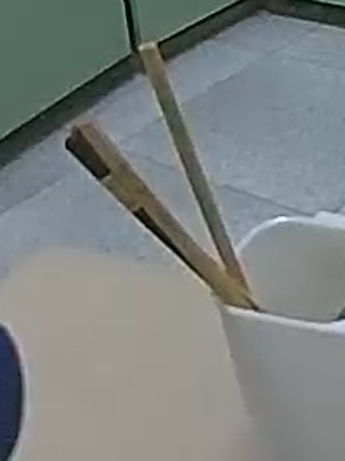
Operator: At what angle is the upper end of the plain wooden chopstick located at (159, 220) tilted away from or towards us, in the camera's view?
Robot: 29 degrees towards
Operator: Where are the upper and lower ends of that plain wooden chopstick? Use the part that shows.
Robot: (72, 127) and (248, 312)
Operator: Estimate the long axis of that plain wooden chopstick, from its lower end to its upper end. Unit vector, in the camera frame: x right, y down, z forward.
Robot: x=-0.60, y=-0.63, z=-0.49
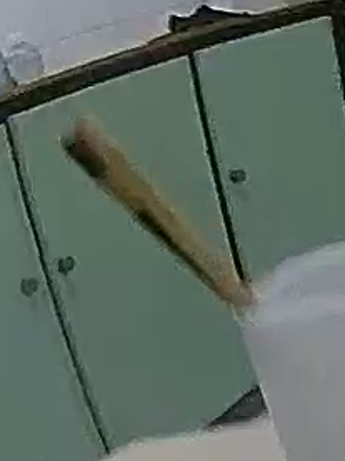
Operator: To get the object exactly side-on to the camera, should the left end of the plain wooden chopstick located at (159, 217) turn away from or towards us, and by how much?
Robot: turn it 5 degrees away from us
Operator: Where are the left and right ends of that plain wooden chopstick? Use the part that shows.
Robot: (69, 128) and (252, 305)
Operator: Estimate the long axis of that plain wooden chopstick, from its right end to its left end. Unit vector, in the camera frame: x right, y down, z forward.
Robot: x=-0.73, y=-0.67, z=-0.11
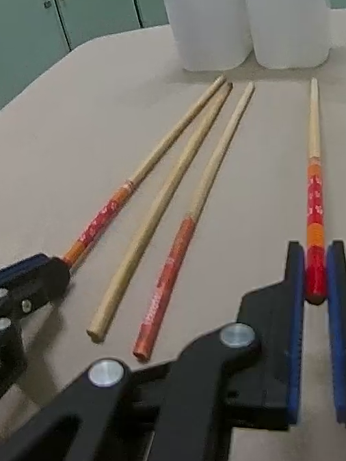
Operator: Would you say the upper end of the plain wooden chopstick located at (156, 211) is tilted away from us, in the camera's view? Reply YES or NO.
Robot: YES
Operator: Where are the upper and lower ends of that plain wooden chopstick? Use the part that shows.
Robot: (230, 84) and (92, 340)
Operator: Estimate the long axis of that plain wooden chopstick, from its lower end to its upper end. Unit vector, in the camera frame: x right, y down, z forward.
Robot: x=0.35, y=-0.71, z=0.61
